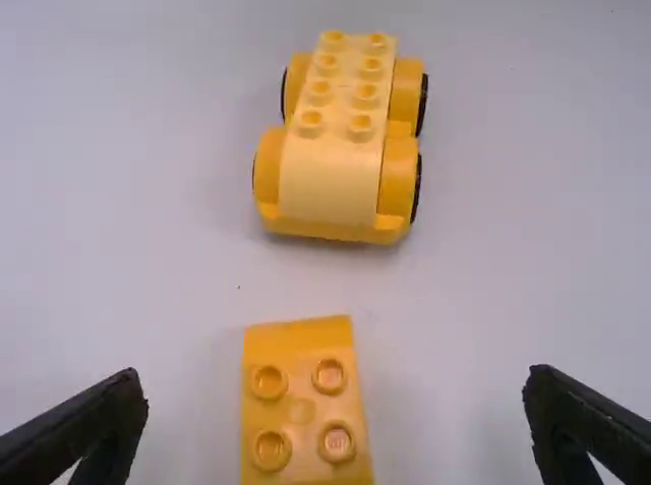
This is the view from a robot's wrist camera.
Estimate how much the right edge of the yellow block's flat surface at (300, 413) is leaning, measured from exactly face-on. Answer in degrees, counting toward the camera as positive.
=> 7
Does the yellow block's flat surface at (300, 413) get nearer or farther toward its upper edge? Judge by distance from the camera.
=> Farther.
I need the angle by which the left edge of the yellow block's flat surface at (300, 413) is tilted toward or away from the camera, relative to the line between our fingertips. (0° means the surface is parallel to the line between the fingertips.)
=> Away from the camera by 2 deg.
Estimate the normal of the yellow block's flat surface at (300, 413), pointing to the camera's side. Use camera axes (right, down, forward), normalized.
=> x=-0.06, y=-0.53, z=-0.84
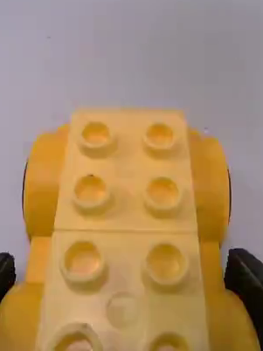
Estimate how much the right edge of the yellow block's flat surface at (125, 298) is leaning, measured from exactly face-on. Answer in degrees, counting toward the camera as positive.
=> -2
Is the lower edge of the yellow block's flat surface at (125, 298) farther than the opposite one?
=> No.
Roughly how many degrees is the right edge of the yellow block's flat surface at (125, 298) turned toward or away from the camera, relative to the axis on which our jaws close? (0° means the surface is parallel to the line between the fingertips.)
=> Away from the camera by 3 deg.
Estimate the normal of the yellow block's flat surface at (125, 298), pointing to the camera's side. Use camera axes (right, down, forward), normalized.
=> x=0.05, y=-0.53, z=-0.84
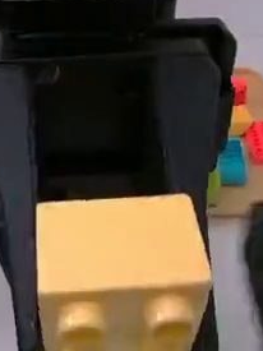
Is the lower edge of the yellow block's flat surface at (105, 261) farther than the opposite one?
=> No.
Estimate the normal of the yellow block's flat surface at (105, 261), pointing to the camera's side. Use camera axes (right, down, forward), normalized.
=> x=0.01, y=-0.71, z=-0.71
